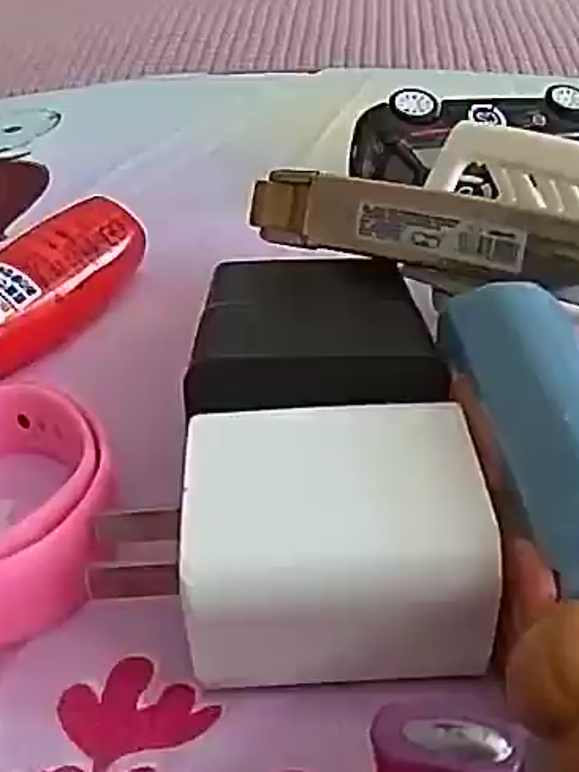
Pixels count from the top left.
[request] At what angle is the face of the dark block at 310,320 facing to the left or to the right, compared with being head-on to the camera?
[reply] 3° to the left.
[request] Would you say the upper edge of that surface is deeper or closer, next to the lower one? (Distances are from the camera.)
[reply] Deeper.
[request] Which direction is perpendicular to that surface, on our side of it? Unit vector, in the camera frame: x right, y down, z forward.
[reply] [-0.03, -0.89, -0.45]
